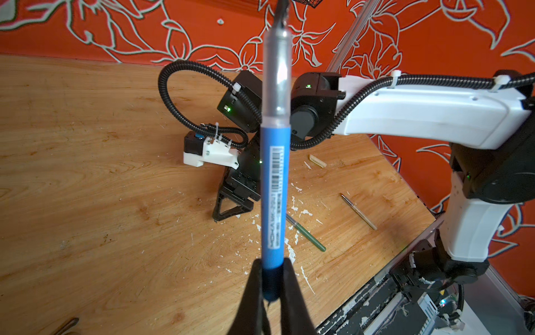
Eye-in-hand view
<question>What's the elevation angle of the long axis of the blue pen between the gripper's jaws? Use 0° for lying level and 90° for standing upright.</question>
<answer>49°.</answer>
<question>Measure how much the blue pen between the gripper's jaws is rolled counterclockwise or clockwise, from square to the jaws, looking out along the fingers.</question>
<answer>1° clockwise.</answer>
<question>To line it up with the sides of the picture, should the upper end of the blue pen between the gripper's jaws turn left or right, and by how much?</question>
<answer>Turn it 1° left.</answer>
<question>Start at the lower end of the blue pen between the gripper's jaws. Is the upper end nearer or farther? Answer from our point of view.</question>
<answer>Nearer.</answer>
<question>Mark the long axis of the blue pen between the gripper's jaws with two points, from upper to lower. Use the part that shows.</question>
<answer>x=278, y=0 and x=272, y=301</answer>
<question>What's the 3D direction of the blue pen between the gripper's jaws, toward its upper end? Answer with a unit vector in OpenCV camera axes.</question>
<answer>[0.01, -0.96, -0.28]</answer>
